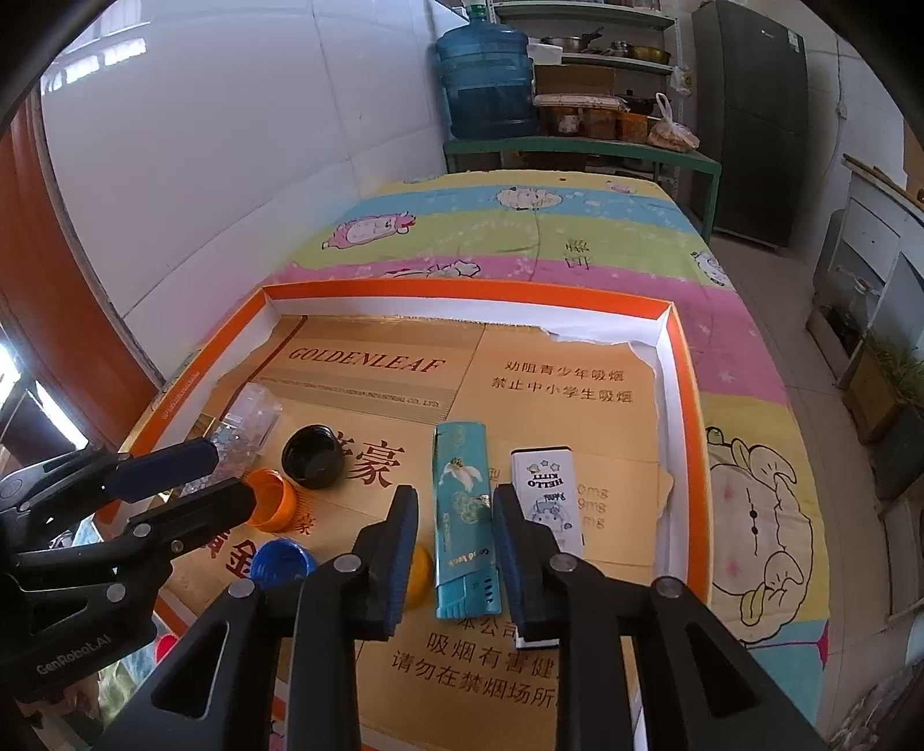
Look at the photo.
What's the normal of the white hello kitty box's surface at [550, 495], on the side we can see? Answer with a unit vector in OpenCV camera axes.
x=-0.14, y=-0.66, z=-0.74
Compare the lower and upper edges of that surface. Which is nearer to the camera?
lower
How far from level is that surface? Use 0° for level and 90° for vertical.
3°
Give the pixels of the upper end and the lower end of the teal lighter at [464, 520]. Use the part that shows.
[459, 421] and [469, 619]
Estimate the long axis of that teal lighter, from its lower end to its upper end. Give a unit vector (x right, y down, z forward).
x=-0.05, y=-0.73, z=0.68
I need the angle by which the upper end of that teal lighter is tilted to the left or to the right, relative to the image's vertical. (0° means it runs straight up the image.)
3° left
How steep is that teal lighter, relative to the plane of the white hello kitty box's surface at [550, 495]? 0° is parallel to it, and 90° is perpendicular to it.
0°
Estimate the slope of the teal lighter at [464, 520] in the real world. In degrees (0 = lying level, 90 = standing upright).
3°
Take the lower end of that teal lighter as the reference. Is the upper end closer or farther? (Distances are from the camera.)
farther
